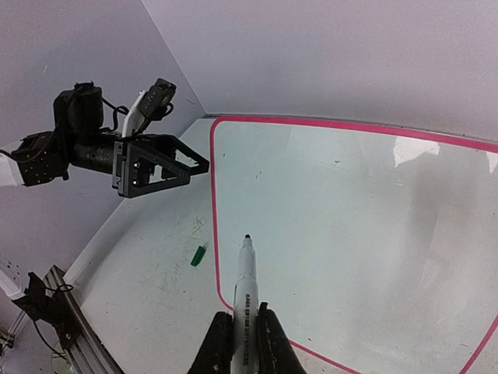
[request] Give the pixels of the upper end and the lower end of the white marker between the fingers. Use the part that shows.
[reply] [247, 234] and [244, 373]
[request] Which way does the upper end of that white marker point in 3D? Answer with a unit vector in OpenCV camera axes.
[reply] (0.00, -0.41, 0.91)
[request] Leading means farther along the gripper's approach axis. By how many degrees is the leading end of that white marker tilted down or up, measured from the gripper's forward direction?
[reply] 2 degrees down
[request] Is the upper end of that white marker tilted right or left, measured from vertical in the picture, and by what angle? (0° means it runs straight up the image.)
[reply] 1 degree right
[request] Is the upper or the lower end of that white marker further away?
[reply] Upper
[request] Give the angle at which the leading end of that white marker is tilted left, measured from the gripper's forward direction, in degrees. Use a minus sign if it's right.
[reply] -1
